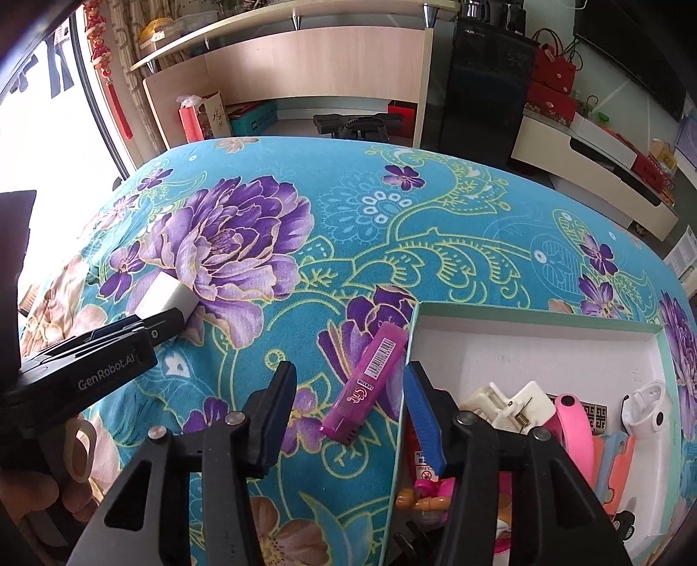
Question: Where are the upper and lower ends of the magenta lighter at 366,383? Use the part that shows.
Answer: 397,325 and 334,440

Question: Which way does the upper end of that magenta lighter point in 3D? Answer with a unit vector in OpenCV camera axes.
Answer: [0.48, -0.70, 0.52]

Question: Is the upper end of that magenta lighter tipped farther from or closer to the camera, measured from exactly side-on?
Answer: farther

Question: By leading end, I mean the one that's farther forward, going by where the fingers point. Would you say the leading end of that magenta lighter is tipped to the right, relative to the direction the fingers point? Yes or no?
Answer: yes

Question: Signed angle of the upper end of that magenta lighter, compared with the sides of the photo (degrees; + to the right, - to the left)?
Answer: 29

